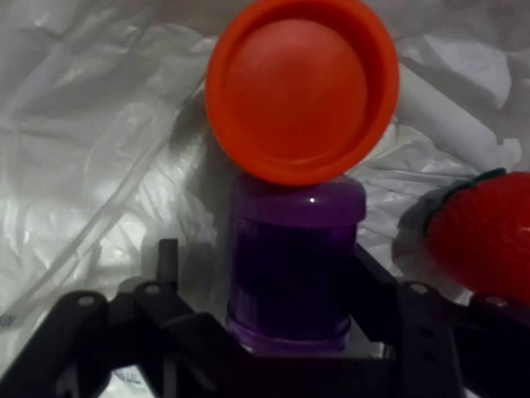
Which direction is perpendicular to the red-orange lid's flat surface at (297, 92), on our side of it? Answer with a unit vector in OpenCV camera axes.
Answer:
(0.12, 0.21, -0.97)
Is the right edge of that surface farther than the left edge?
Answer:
Yes
